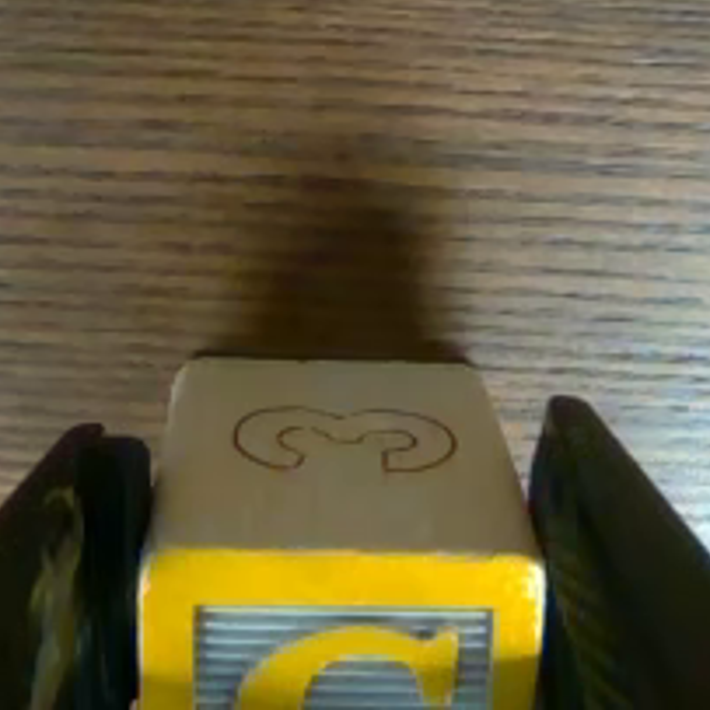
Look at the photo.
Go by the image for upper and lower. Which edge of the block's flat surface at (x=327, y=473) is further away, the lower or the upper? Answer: upper
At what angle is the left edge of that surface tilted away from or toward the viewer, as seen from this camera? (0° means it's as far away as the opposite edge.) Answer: 3° toward
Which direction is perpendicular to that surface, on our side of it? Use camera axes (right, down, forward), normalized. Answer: x=0.04, y=-0.88, z=-0.48
